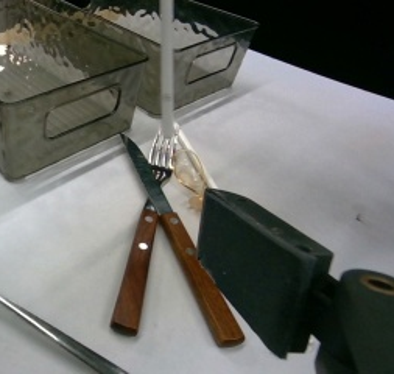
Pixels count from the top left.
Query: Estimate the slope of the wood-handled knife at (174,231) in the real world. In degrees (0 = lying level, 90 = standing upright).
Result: 1°
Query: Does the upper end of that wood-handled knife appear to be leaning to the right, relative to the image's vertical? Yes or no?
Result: no
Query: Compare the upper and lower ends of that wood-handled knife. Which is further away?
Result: upper
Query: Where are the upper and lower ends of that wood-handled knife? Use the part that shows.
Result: (124,132) and (233,346)
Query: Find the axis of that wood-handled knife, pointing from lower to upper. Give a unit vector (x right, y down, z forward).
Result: (-0.42, -0.68, 0.60)
